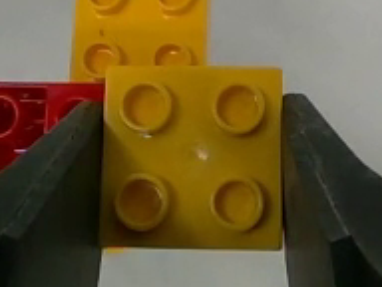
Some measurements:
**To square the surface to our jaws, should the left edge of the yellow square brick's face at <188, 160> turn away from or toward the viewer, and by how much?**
Turn it toward the viewer by 1 deg

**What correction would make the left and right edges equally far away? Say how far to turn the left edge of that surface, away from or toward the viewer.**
Turn it toward the viewer by 4 deg

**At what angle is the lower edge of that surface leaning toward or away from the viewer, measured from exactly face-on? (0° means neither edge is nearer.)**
Toward the viewer by 4 deg

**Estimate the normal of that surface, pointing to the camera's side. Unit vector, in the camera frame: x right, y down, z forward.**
[-0.07, -0.10, -0.99]

